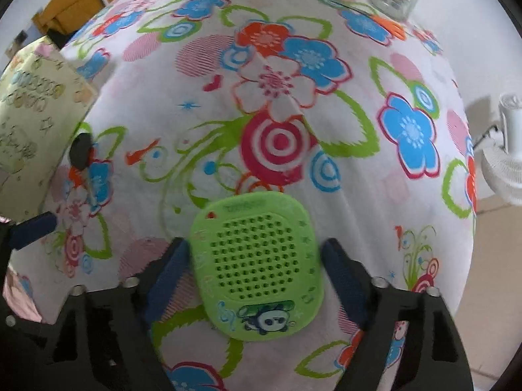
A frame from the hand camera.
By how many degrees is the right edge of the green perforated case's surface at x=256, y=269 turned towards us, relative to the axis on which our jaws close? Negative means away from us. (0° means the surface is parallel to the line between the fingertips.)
0

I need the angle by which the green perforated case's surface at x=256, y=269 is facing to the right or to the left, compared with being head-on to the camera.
0 degrees.

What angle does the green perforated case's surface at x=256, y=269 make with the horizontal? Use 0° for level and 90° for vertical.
1 degree.

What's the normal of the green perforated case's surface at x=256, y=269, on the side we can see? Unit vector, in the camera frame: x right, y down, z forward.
(0.03, -0.16, -0.99)

